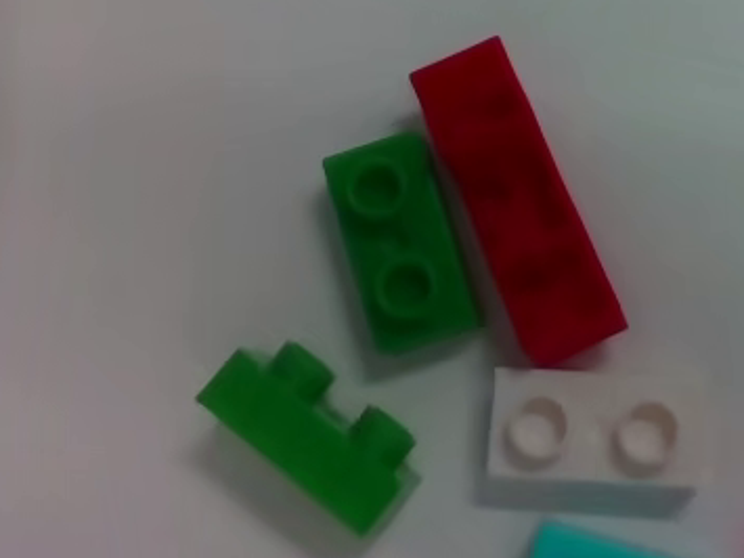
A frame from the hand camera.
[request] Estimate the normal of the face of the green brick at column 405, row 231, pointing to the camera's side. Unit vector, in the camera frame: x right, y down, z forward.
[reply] [-0.27, -0.07, -0.96]
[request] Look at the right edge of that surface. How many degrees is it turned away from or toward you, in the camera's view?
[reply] Toward me by 14°.
